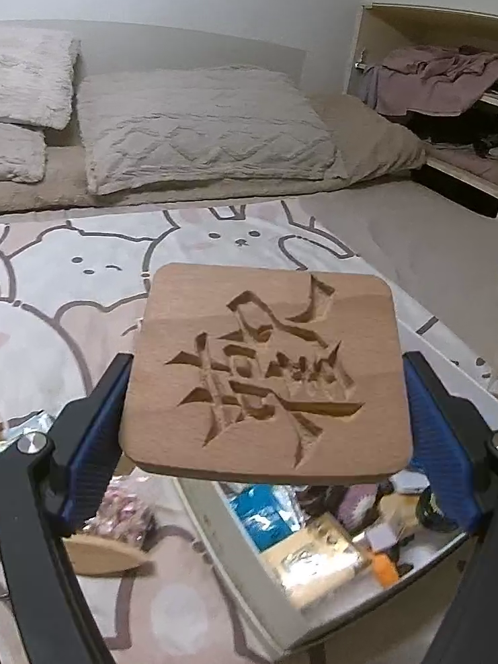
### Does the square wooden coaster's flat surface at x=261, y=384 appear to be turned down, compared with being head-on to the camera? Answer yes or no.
No

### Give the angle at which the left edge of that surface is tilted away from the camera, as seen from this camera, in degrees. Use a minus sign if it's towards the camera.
-4

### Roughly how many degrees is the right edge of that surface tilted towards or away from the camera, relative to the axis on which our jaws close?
Away from the camera by 4 deg

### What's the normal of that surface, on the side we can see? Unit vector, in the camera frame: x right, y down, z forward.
(0.04, -0.49, -0.87)

